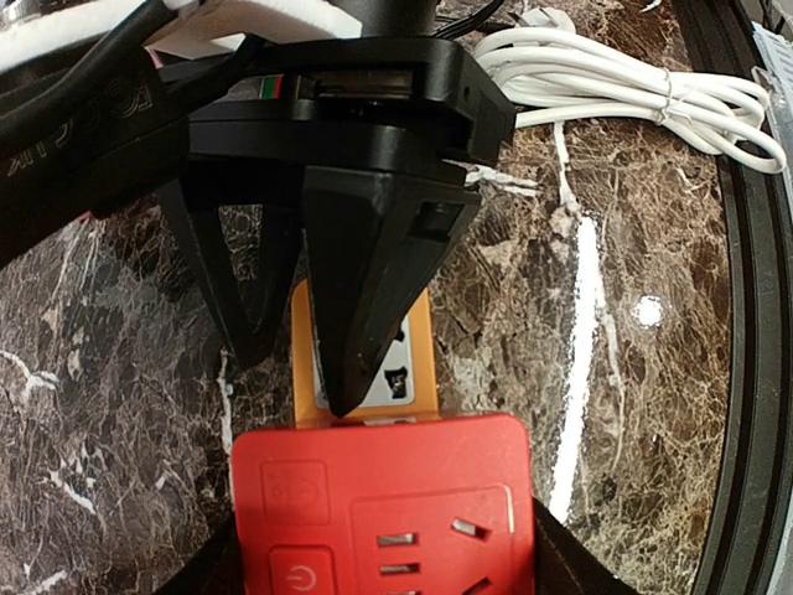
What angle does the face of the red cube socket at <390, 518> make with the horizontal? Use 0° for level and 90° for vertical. 6 degrees
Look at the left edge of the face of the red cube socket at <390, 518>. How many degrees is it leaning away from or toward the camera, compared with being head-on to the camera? 1 degree toward the camera
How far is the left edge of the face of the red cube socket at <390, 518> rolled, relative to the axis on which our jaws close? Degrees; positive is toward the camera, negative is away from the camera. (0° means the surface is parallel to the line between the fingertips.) 2
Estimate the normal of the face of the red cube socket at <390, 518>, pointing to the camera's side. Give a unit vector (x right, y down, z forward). x=0.03, y=-0.28, z=-0.96
